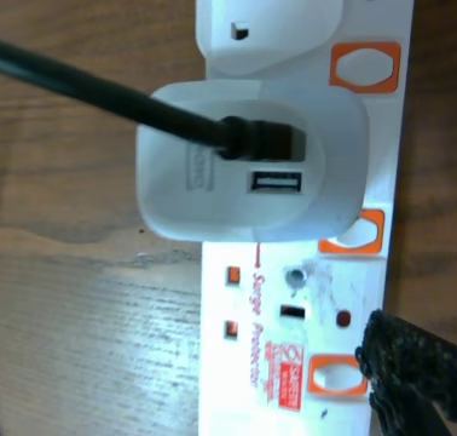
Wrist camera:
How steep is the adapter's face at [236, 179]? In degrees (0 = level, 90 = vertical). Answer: 2°
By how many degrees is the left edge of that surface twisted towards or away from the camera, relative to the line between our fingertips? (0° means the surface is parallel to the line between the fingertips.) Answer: 24° away
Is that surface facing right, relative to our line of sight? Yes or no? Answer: no
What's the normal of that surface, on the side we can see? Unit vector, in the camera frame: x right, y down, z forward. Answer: x=-0.23, y=0.18, z=-0.96
